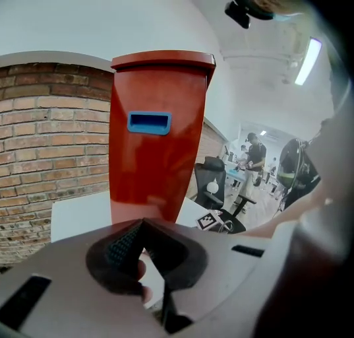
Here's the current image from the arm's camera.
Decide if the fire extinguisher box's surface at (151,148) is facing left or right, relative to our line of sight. Left.
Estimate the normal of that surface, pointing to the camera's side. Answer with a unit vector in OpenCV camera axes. x=-0.08, y=0.26, z=-0.96
